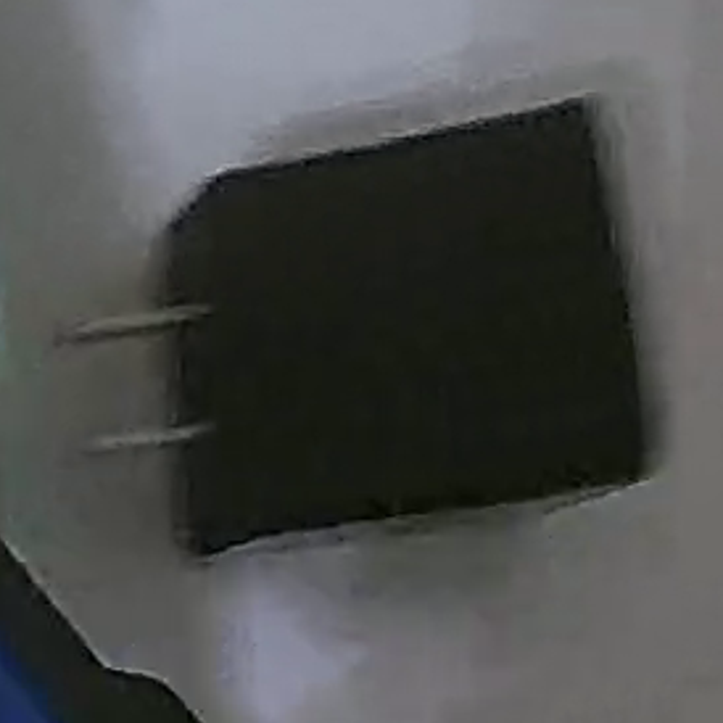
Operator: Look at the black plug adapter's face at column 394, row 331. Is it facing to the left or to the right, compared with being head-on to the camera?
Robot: Right.
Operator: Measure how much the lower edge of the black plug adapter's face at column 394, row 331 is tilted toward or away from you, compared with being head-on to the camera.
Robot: 14 degrees toward.
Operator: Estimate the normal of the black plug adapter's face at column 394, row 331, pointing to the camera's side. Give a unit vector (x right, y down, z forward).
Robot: [0.36, -0.20, -0.91]
